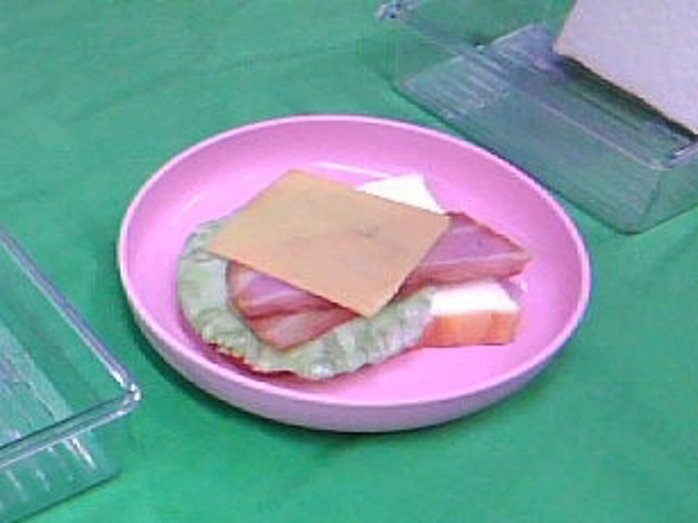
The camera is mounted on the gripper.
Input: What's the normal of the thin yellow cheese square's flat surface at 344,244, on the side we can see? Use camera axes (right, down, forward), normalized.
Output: [0.13, -0.75, -0.65]
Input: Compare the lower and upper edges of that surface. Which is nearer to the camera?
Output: The lower edge
